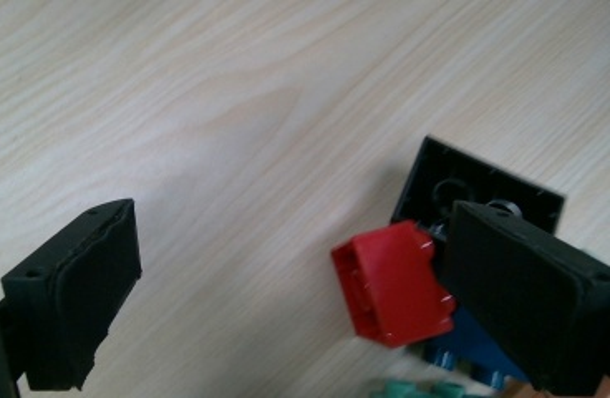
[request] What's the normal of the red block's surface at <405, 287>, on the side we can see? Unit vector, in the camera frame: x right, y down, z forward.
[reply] x=0.14, y=-0.26, z=-0.96
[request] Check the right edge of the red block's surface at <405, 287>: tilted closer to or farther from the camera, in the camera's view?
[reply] farther
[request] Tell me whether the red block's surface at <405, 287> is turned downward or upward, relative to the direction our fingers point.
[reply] up
